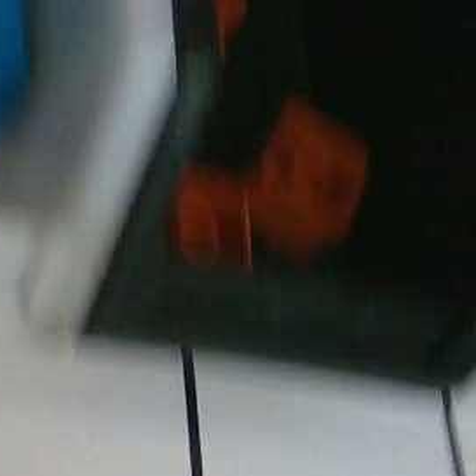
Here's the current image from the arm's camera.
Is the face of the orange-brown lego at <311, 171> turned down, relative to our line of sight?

No

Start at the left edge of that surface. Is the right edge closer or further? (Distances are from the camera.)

Further

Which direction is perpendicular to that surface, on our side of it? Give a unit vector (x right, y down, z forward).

(0.51, -0.32, -0.80)

